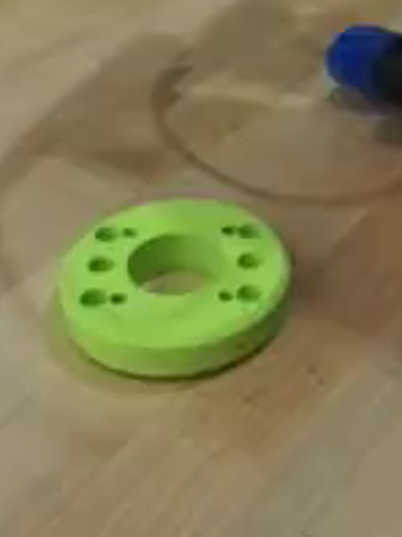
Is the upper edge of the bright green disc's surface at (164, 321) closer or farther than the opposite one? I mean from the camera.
farther

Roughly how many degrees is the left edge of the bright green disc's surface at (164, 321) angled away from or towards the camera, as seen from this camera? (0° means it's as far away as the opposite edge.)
5 degrees away from the camera

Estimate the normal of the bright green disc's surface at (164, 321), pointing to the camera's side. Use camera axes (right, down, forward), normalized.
x=-0.04, y=-0.75, z=-0.66

